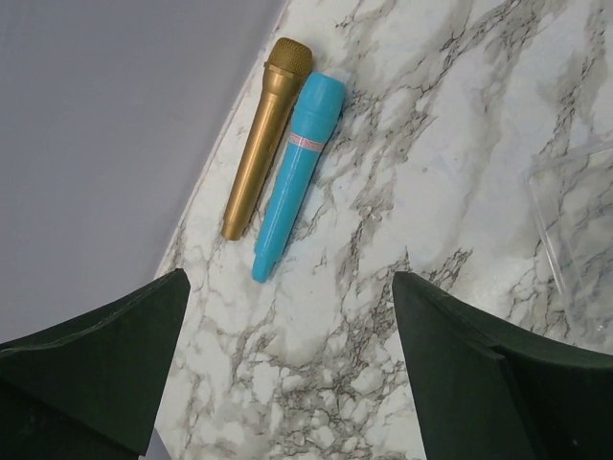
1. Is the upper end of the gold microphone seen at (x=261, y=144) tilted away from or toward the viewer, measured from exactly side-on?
Toward.
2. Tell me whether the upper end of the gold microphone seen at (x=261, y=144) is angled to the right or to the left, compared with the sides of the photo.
Right.
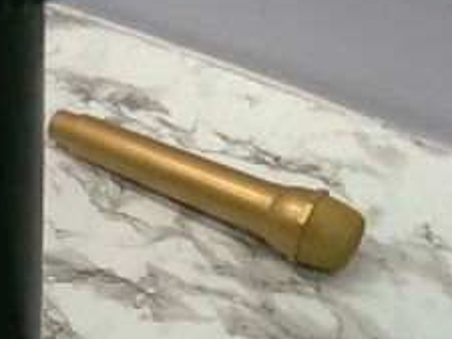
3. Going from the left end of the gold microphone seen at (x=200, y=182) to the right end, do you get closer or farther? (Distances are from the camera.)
Closer.
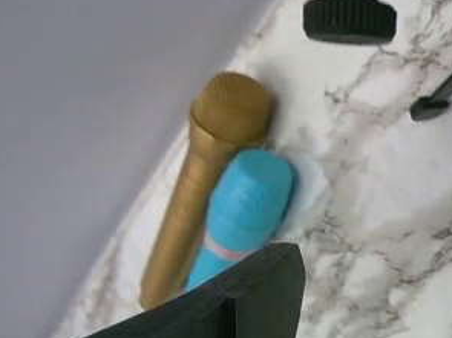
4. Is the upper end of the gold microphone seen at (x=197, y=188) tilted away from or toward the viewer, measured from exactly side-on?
Toward.
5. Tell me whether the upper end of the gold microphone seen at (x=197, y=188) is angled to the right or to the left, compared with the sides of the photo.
Right.
